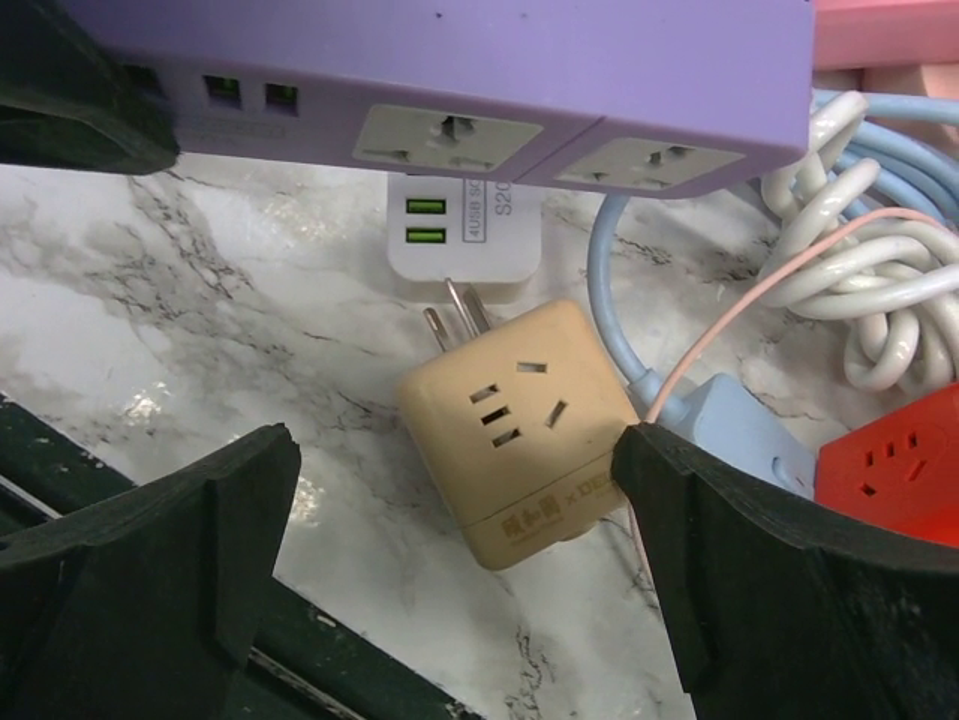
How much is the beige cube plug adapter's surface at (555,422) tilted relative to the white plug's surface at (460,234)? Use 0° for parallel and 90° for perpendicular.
2°
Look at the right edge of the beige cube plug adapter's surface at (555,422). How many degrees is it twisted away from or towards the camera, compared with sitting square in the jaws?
4° away
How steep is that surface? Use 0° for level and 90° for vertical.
1°
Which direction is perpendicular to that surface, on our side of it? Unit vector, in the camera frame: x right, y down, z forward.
[0.06, -0.11, -0.99]
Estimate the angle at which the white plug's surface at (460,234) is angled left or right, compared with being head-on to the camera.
1° right
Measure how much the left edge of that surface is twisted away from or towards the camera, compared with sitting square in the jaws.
3° towards
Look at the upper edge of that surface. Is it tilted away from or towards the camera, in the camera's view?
away
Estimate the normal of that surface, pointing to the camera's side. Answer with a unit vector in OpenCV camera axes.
[0.04, -0.07, -1.00]
